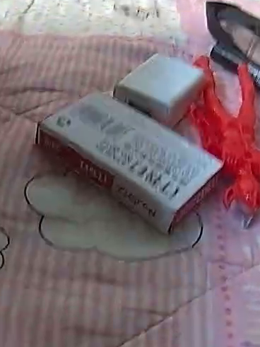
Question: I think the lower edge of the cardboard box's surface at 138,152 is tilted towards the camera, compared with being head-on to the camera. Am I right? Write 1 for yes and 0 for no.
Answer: 1

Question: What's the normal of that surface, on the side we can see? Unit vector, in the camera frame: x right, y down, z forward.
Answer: (0.14, -0.69, -0.71)

